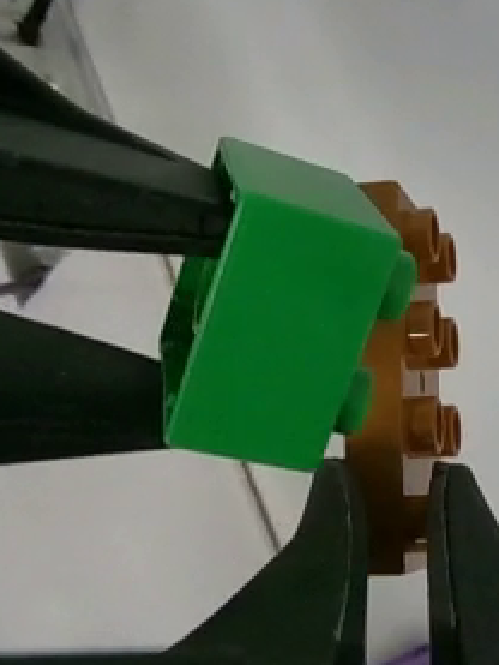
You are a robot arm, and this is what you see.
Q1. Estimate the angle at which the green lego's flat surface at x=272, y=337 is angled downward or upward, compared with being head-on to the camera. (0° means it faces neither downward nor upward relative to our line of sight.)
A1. 21 degrees downward

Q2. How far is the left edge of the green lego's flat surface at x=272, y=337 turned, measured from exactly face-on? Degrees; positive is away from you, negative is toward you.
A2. -7

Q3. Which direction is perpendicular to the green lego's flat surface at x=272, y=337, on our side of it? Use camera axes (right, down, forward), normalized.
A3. [0.09, 0.36, -0.93]

